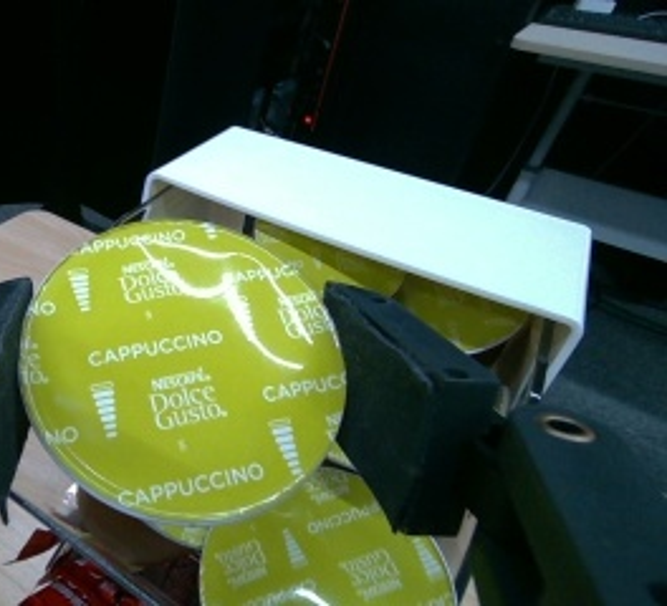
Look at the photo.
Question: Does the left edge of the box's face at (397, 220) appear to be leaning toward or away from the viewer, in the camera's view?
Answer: toward

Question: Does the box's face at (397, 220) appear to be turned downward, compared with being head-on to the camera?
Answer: no

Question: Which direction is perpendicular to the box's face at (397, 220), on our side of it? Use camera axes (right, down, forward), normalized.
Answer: [0.25, -0.78, -0.58]

